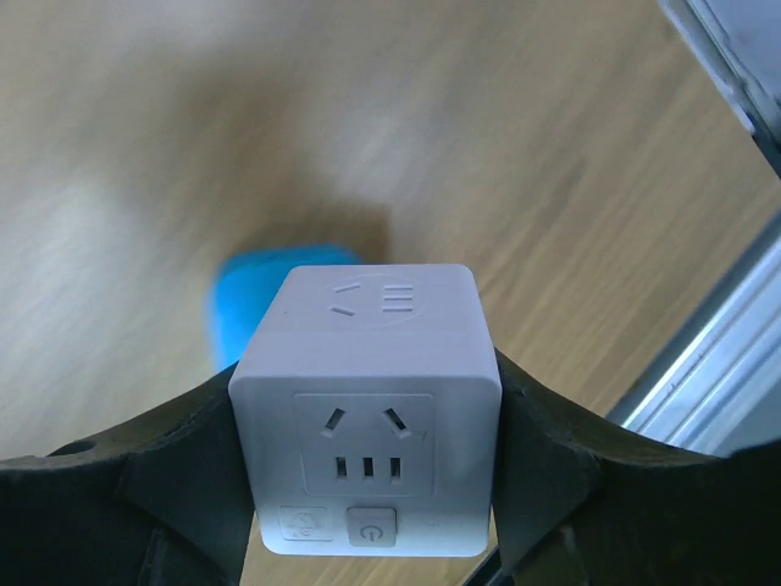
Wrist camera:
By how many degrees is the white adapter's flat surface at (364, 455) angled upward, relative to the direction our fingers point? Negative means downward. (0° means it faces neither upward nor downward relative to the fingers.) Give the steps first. Normal (right, down, forward): (-0.03, 0.40, -0.92)
Fingers: (0.00, -0.76, 0.65)
Result: 26
